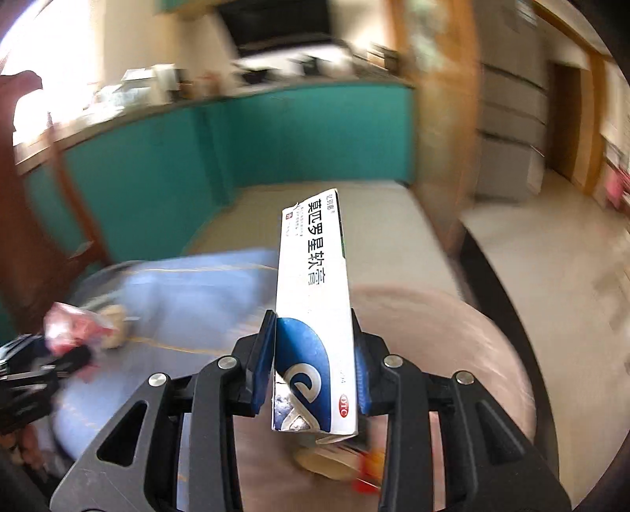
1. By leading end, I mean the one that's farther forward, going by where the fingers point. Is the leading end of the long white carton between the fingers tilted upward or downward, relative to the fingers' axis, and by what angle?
upward by 40°
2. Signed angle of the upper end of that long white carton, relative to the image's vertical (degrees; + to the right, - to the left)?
-2
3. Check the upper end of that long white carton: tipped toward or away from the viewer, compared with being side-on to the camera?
away from the viewer
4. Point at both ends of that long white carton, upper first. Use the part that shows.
(309, 189) and (316, 442)
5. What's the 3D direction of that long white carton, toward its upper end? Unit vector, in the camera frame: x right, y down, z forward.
x=-0.03, y=-0.81, z=0.58
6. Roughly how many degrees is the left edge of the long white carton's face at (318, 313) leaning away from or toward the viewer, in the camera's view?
away from the viewer by 32°
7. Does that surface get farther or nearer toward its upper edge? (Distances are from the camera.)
farther
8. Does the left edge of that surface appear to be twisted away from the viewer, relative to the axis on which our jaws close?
yes
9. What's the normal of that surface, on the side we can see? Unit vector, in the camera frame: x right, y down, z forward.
x=-0.51, y=-0.49, z=-0.71
